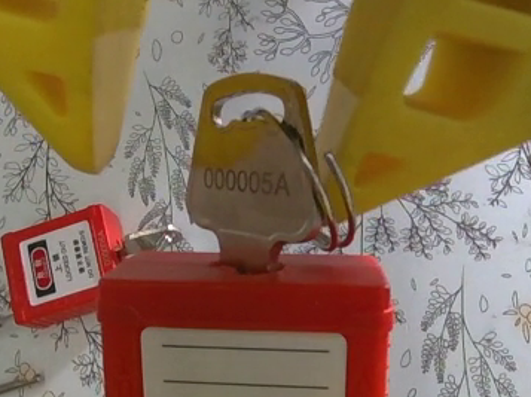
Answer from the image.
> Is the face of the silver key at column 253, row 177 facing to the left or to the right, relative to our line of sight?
left
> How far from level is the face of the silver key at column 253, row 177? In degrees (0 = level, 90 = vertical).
28 degrees
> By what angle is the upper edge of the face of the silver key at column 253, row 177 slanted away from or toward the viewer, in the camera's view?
3 degrees toward
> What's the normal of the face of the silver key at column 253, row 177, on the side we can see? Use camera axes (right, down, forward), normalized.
[-0.36, 0.08, -0.93]
